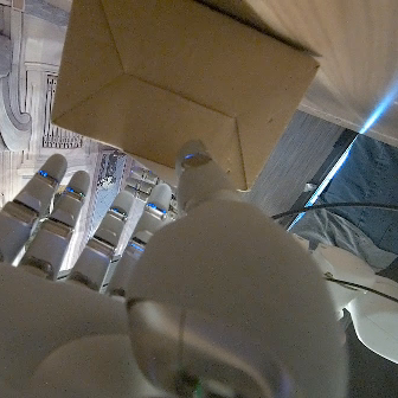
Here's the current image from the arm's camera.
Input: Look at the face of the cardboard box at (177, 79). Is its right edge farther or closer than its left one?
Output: farther
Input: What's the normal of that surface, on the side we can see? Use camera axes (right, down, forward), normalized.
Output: [0.24, 0.40, -0.88]
